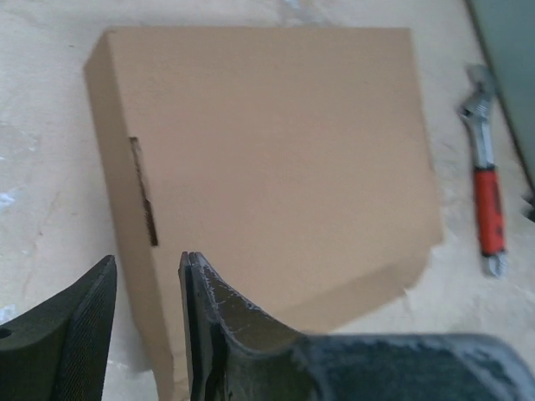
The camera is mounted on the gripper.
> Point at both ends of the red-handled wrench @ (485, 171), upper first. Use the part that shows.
(474, 66) and (495, 276)
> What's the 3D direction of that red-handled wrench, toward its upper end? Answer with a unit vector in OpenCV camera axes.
[-0.11, -0.99, -0.06]
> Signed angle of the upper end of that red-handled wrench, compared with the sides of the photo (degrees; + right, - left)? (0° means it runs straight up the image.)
-6
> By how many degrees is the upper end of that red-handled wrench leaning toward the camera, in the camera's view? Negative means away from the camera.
2
